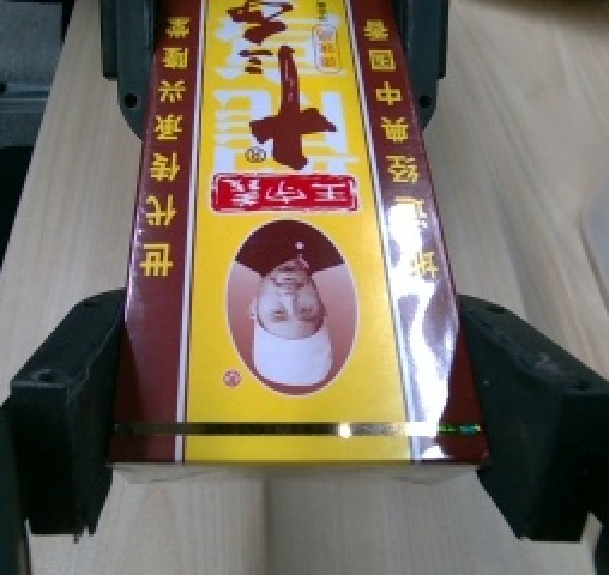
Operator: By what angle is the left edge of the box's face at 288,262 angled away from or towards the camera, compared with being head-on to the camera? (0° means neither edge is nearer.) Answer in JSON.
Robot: {"direction": "towards", "degrees": 7}
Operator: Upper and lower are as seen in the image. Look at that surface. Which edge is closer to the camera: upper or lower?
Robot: the lower edge
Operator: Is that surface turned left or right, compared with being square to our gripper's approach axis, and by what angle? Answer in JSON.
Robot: {"direction": "none", "degrees": 0}
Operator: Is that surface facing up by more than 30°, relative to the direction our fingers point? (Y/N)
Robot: Y
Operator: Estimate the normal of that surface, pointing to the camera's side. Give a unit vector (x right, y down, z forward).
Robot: (0.13, -0.40, -0.91)
